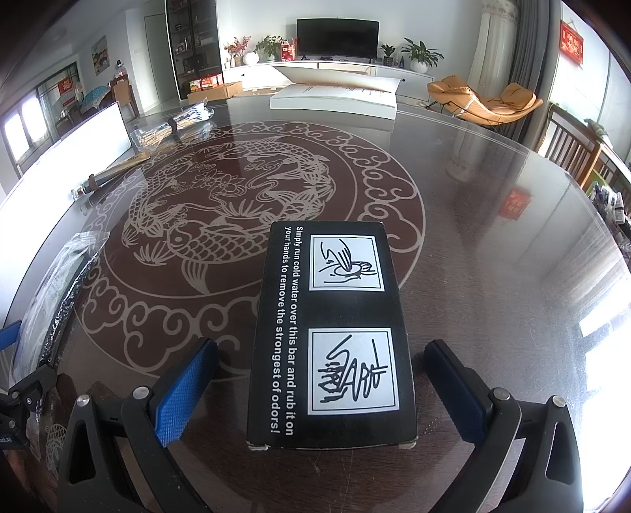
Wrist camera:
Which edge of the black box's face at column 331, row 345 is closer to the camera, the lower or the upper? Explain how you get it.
Normal (right, down, forward): (0.00, -0.63, -0.78)
Result: The lower edge.
